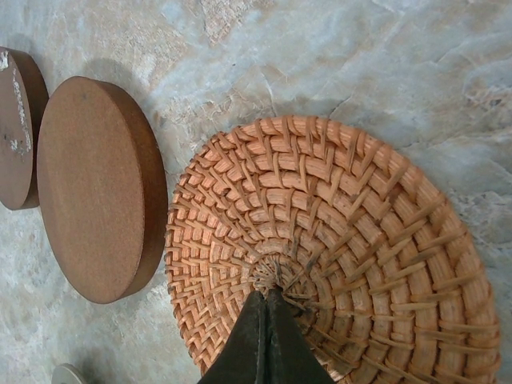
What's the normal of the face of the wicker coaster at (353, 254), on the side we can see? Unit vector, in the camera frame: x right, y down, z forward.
x=-0.60, y=0.09, z=-0.79
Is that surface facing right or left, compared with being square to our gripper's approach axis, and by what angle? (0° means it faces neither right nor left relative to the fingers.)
Left by 37 degrees
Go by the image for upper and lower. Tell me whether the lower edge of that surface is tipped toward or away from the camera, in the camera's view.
Away
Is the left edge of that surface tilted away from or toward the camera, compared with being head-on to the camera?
Away
